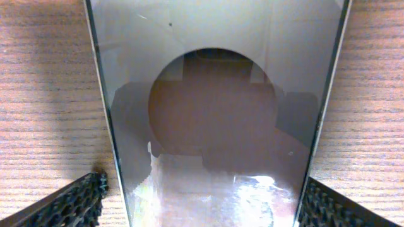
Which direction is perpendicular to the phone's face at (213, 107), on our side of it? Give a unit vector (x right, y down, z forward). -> [-0.01, 0.38, -0.92]
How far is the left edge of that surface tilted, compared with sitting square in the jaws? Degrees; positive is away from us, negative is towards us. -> 0
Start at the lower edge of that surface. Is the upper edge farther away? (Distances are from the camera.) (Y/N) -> N
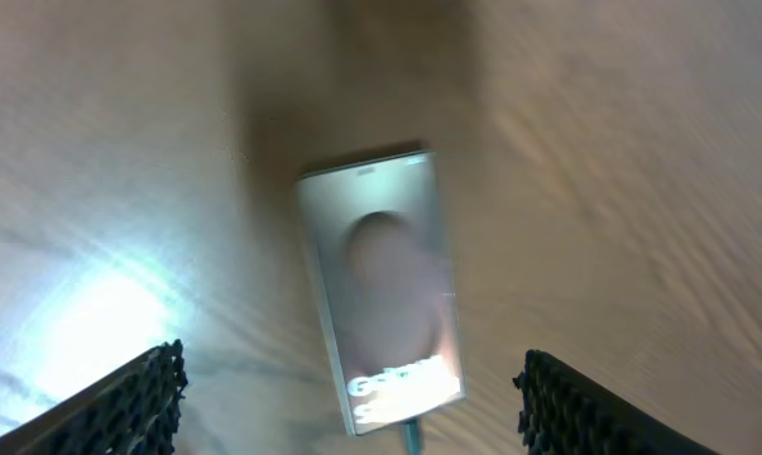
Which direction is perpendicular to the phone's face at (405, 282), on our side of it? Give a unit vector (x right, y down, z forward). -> [0.27, 0.16, -0.95]
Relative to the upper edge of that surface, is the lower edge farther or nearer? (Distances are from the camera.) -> farther
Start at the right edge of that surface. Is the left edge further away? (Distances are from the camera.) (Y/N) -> N
